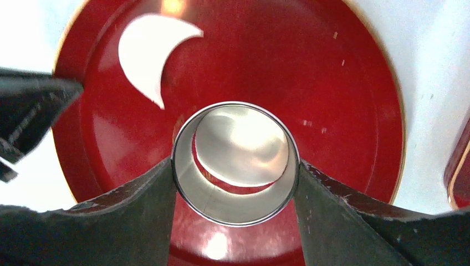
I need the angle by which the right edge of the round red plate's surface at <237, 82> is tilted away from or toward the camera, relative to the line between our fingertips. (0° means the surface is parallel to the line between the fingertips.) toward the camera by 13 deg
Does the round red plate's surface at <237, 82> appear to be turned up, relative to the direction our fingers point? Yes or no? yes
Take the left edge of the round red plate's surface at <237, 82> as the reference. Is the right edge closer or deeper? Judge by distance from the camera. closer
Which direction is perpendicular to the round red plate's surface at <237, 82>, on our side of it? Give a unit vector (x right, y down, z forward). (-0.23, 0.23, -0.95)
